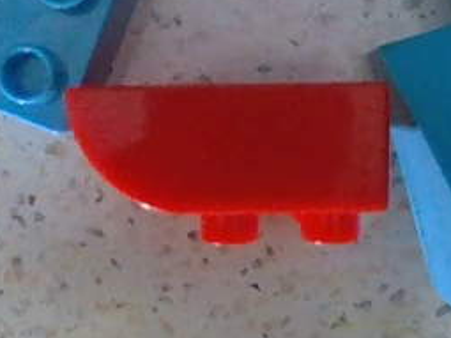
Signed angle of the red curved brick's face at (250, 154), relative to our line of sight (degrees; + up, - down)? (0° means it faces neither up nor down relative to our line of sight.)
-4

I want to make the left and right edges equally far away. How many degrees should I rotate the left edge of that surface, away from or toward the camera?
0°

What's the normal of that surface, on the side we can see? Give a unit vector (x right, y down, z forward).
[-0.04, 0.08, -1.00]

